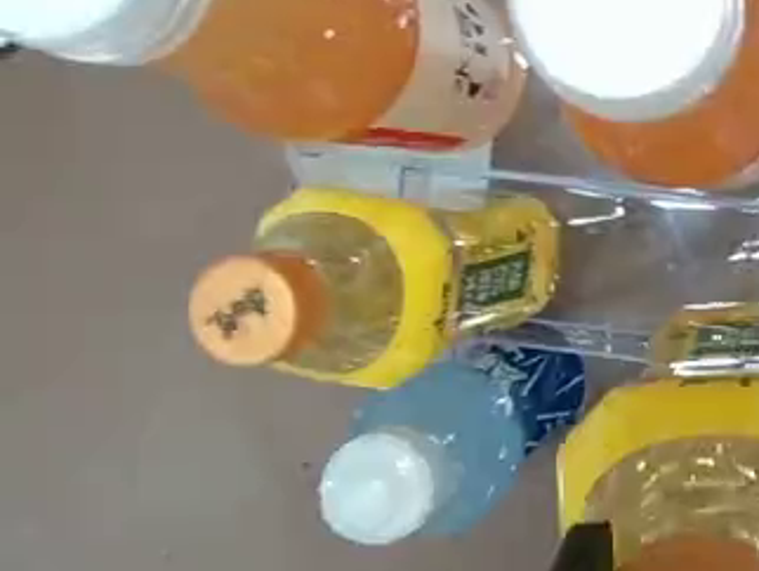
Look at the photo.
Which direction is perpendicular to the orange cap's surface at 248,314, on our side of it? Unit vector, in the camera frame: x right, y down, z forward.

(-0.37, 0.06, -0.93)

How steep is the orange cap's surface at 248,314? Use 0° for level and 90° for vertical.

4 degrees

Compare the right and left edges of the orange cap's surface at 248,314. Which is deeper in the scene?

left

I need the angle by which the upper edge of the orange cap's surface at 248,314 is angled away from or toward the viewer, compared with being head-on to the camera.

toward by 6 degrees

